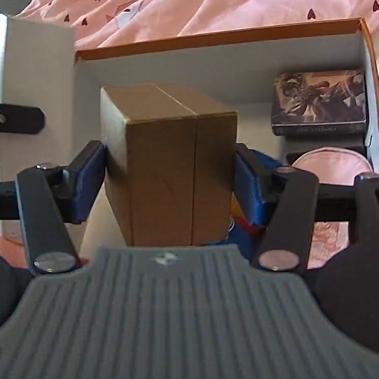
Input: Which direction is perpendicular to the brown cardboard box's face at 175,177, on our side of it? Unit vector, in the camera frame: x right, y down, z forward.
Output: (0.27, 0.52, -0.81)
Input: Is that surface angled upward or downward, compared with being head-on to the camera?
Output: down
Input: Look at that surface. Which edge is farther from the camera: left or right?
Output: right
